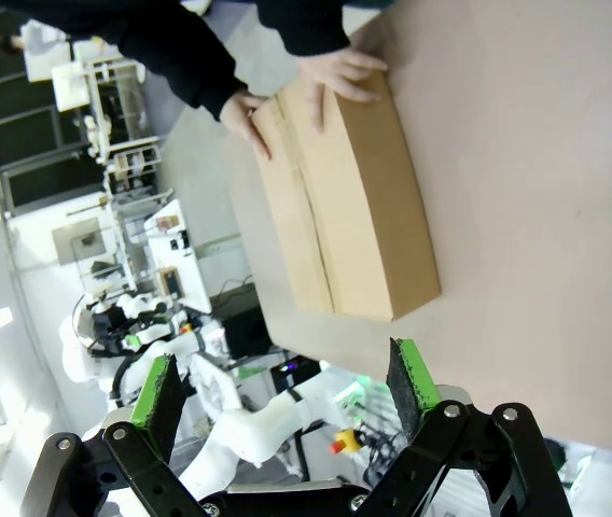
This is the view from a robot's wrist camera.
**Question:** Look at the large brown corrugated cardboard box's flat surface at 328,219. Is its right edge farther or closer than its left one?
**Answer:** closer

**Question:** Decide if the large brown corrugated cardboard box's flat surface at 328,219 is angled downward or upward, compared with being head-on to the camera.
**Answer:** down

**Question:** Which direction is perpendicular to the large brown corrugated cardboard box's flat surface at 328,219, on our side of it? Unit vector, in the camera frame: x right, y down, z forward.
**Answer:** (-0.81, 0.28, -0.51)

